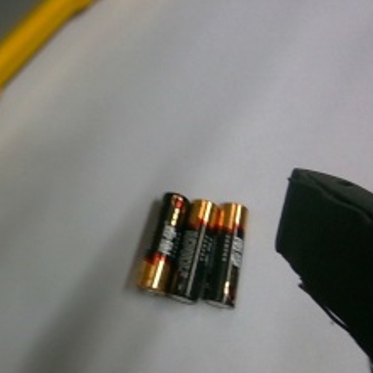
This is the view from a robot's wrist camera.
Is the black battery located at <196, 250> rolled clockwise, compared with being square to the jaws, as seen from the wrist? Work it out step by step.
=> Ends: upper <209, 200>; lower <183, 301>
Axis, lower to upper (right, down, forward): x=0.25, y=-0.88, z=0.40
Fingers: x=-0.27, y=-0.34, z=0.90
Result: yes
